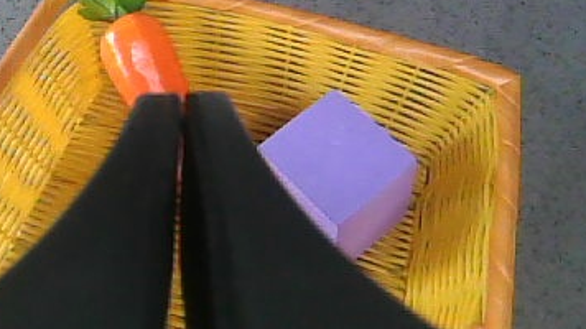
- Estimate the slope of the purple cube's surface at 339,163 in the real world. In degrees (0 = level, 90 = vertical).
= 3°
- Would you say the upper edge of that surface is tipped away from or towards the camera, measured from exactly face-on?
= away
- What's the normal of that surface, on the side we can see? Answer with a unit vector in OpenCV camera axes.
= (0.02, -0.51, -0.86)
